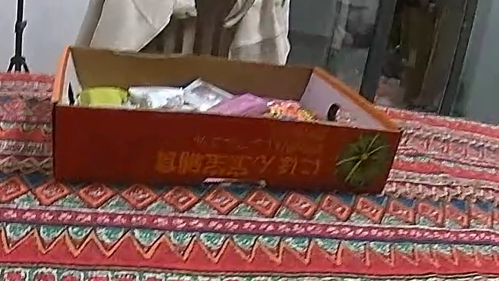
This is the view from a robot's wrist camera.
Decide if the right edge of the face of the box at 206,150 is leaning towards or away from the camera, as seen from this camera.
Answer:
away
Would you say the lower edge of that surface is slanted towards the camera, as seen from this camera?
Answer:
no
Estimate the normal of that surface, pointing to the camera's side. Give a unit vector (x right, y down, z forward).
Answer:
(0.26, 0.43, -0.86)
